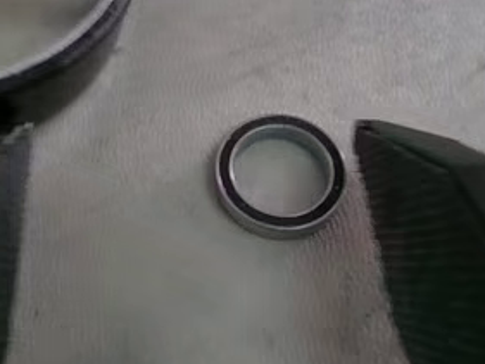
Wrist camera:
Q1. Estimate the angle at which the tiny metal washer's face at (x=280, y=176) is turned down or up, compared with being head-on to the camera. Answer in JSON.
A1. {"direction": "up", "degrees": 26}

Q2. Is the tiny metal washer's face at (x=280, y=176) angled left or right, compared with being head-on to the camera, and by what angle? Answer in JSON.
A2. {"direction": "right", "degrees": 8}

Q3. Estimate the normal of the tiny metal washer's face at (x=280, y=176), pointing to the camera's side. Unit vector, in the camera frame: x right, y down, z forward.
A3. [0.09, -0.43, -0.90]

